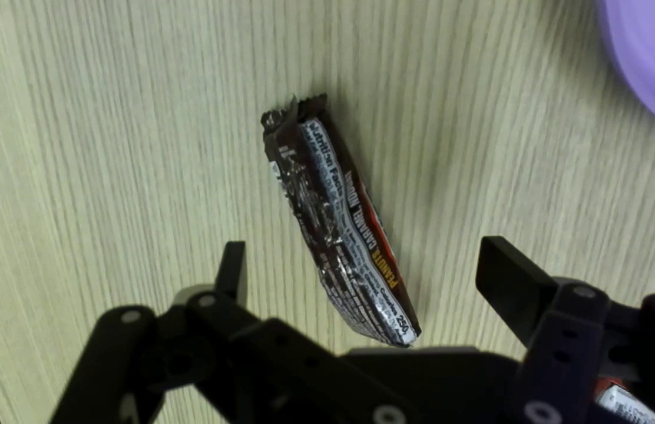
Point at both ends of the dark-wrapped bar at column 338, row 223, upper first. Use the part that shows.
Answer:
column 287, row 101 and column 392, row 352
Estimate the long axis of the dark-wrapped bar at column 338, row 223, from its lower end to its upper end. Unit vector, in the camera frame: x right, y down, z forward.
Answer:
x=-0.37, y=-0.88, z=-0.29
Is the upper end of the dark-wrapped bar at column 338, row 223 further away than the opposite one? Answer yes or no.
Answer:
no
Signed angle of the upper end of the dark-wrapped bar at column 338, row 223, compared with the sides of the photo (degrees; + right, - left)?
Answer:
-23
